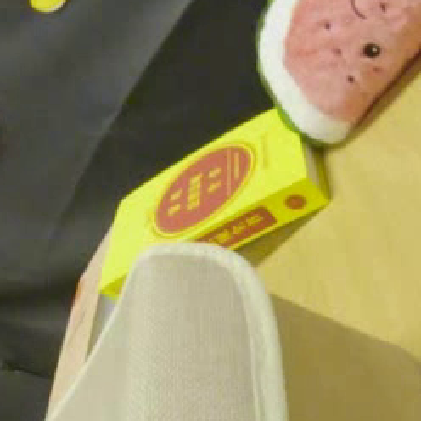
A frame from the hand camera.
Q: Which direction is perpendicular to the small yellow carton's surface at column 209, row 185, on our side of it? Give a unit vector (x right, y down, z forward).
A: x=-0.63, y=-0.58, z=-0.52
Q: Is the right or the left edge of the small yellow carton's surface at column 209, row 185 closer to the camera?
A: The right edge
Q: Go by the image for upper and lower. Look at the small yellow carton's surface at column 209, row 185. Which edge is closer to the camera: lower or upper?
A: The lower edge
